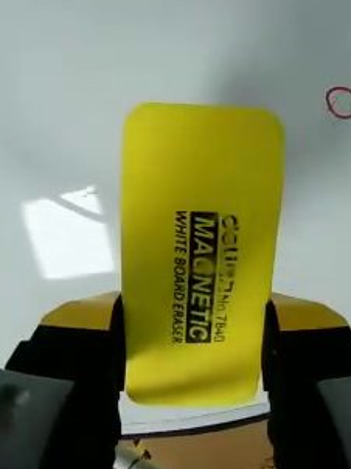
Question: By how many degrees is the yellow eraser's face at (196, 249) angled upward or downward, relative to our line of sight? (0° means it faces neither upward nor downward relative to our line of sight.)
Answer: Down by 14°

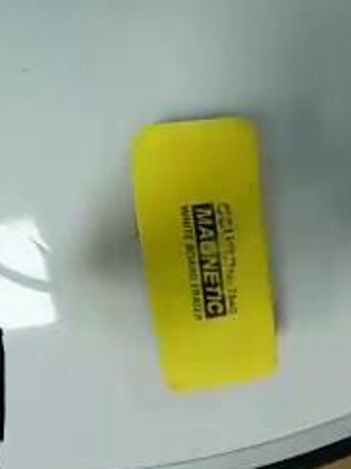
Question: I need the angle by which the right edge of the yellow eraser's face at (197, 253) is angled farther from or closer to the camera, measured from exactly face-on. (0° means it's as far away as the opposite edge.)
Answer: Farther by 5°

